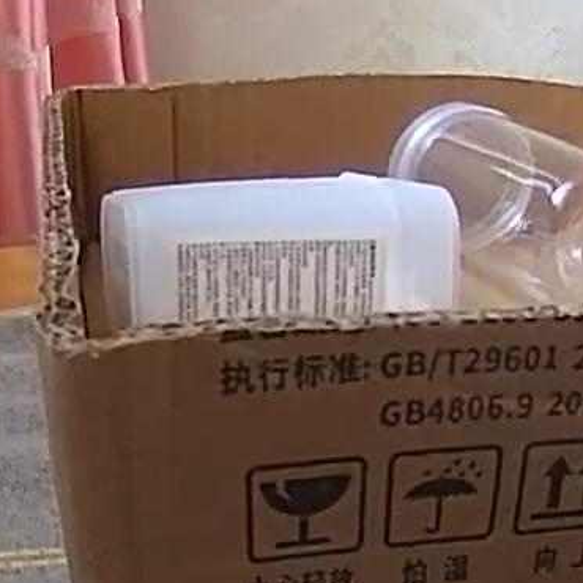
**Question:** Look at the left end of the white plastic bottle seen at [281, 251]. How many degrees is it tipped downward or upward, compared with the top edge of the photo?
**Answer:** Downward by 4°

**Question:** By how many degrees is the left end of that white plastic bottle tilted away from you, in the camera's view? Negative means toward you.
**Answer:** -14

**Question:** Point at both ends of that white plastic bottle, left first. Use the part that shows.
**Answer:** [103, 267] and [459, 242]

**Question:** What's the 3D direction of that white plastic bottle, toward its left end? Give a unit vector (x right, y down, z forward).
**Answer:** x=-0.97, y=0.08, z=-0.25

